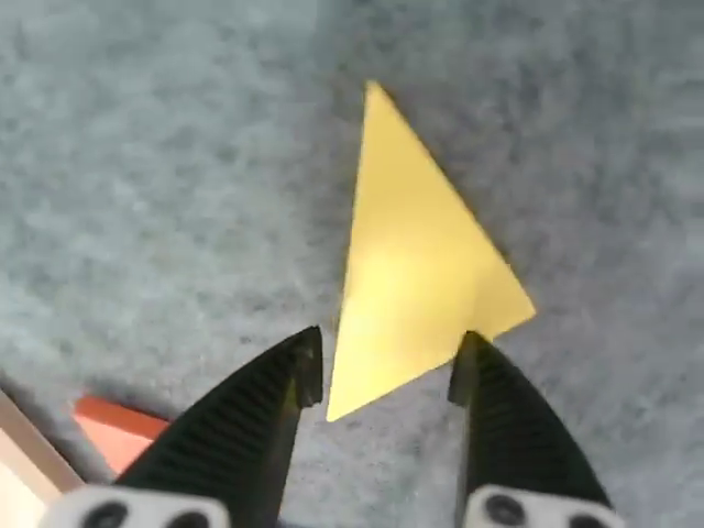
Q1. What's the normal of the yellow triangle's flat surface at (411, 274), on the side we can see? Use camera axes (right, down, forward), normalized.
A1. x=-0.04, y=0.50, z=-0.86

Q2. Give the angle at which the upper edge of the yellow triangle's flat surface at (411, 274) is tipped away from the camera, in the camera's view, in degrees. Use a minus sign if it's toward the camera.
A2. -32

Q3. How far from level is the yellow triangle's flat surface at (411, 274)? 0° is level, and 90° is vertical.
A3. 1 degree

